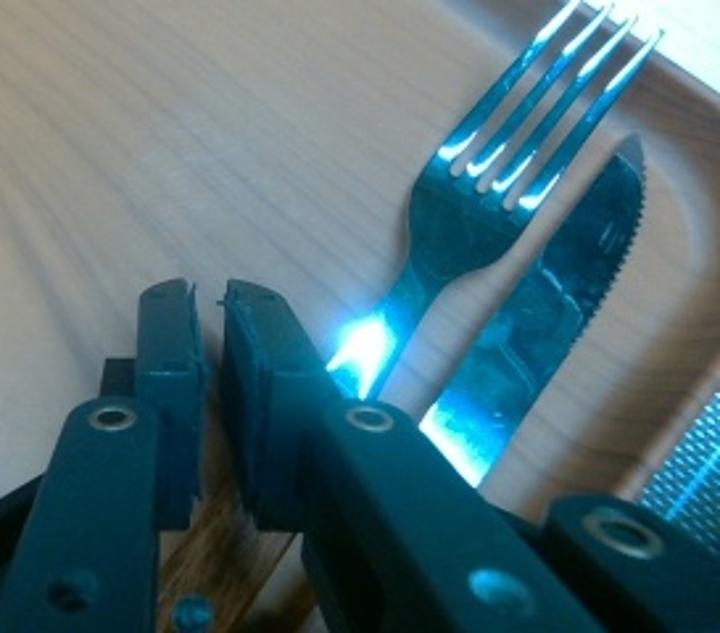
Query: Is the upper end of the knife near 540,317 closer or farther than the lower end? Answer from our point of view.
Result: farther
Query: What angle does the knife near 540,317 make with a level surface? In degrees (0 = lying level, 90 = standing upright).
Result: 1 deg
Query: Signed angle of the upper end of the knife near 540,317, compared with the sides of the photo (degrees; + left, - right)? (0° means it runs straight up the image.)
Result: -33
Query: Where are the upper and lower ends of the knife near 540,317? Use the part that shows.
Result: 656,140 and 443,467
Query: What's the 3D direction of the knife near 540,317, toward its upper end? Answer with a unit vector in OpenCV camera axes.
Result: (0.52, -0.75, 0.41)
